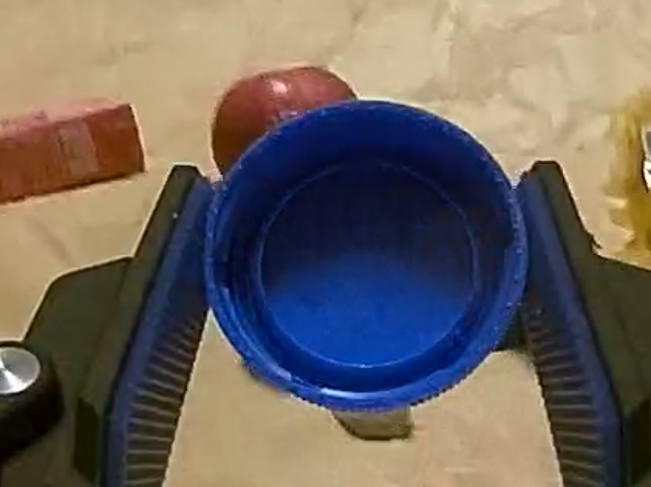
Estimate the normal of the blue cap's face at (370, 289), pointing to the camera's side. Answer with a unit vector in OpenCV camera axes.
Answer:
[-0.09, -0.19, -0.98]
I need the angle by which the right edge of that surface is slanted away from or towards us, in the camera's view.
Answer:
3° towards.
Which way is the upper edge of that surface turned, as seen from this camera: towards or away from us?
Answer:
Away.
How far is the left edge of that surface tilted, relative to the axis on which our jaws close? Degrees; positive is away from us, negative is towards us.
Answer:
3
